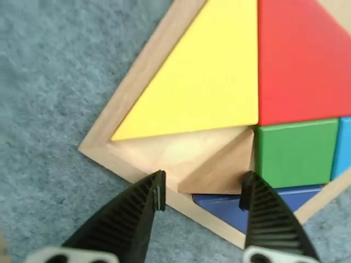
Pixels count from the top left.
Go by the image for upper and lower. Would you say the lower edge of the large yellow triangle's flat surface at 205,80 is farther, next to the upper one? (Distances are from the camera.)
yes
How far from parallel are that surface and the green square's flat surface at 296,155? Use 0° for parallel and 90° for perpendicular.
1 degree
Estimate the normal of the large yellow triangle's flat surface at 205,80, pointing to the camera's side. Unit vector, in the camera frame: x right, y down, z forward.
x=-0.05, y=0.41, z=-0.91
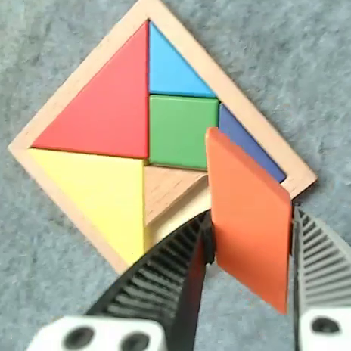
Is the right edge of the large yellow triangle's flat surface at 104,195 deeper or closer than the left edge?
closer
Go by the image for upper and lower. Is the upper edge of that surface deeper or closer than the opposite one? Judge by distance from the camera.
closer
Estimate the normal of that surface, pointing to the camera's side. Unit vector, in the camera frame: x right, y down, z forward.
x=-0.36, y=0.20, z=-0.91
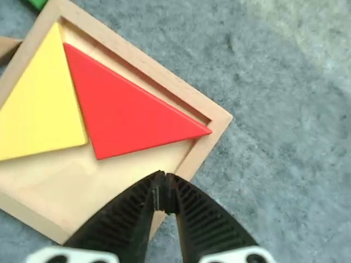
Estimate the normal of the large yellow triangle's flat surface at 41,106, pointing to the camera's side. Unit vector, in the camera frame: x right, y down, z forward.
x=0.03, y=0.08, z=-1.00
